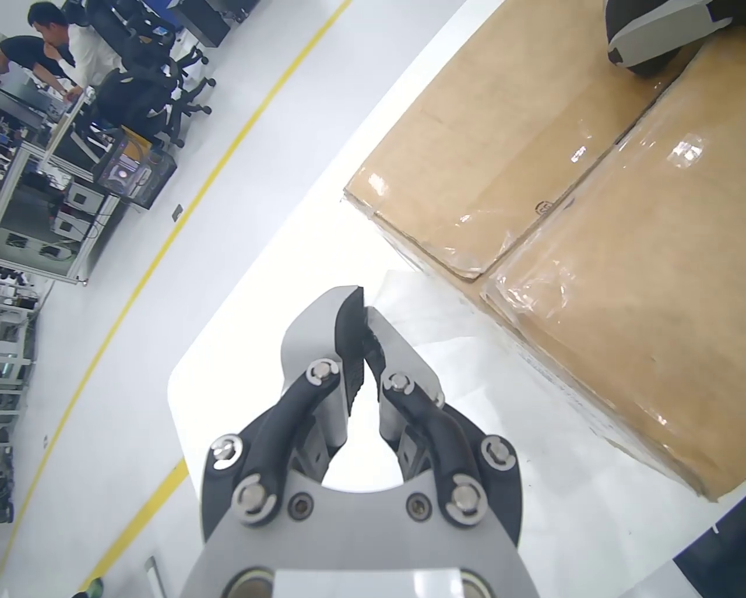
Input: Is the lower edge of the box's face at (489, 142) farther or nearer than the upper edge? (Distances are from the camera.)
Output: nearer
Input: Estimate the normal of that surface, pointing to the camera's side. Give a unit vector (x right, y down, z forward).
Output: [-0.39, -0.21, -0.89]
